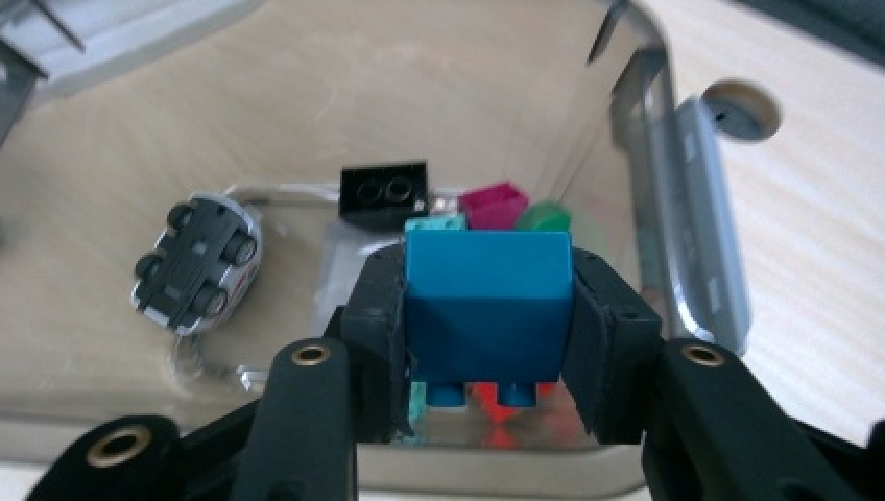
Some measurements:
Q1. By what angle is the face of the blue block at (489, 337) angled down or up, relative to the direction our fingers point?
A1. 5° down

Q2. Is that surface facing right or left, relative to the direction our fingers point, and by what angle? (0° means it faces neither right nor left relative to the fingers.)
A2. 2° left

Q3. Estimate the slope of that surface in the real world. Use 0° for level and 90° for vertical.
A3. 45°

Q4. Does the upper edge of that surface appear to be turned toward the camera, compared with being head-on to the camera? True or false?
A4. true

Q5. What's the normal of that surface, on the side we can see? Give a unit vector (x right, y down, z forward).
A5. x=-0.04, y=0.40, z=-0.92

